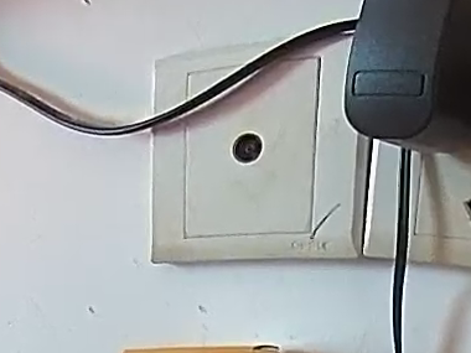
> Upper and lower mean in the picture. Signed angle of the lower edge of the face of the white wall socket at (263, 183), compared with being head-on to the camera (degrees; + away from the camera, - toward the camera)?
0
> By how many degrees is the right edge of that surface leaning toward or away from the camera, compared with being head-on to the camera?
toward by 28 deg
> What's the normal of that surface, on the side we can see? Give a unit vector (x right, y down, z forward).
(-0.50, -0.01, -0.87)
